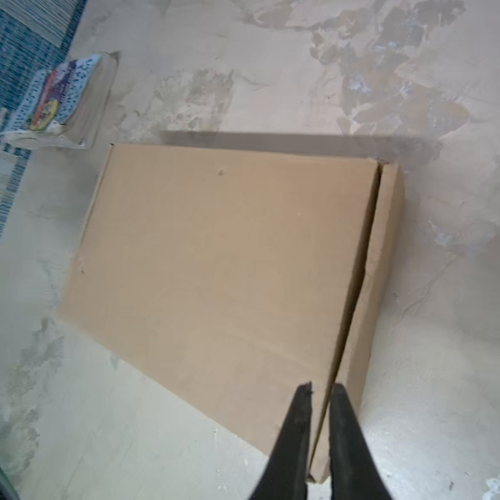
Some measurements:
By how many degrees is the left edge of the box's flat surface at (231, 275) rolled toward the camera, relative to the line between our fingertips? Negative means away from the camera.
-25

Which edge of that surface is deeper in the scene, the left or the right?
left

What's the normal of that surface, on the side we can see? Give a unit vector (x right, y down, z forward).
x=-0.61, y=-0.18, z=-0.77

